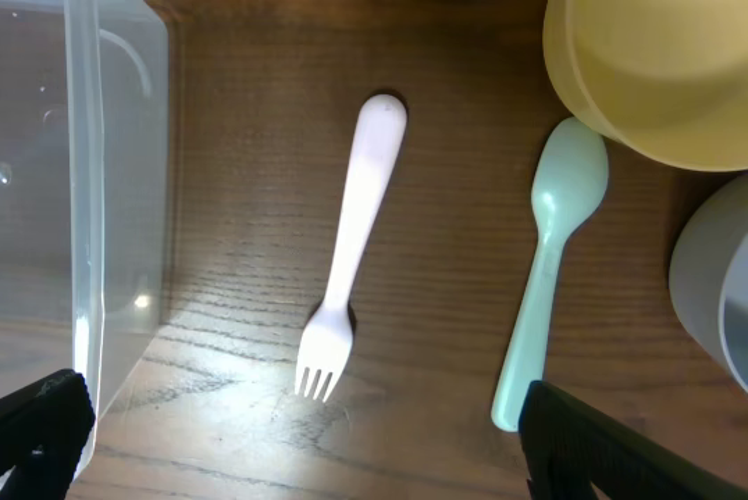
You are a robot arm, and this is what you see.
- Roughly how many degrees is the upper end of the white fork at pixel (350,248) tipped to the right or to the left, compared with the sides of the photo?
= Right by 14 degrees
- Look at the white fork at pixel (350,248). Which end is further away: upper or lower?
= Lower
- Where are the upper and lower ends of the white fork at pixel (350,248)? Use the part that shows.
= (389,95) and (311,398)
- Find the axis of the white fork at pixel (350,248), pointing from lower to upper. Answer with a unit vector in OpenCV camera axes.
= [0.25, -0.95, -0.19]
